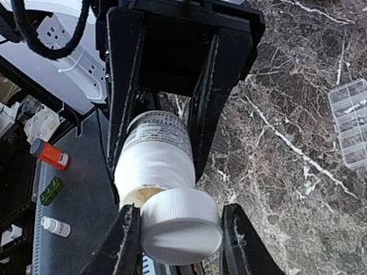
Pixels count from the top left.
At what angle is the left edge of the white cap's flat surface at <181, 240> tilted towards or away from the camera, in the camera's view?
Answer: 4 deg towards the camera
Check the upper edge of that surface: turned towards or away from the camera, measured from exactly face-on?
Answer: Towards the camera
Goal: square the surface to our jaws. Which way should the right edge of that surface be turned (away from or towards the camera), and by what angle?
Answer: Turn it 3 deg towards the camera
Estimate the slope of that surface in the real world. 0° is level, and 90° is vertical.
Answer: 69 deg
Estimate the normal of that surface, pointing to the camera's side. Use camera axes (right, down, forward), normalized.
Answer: (0.05, 0.49, -0.87)
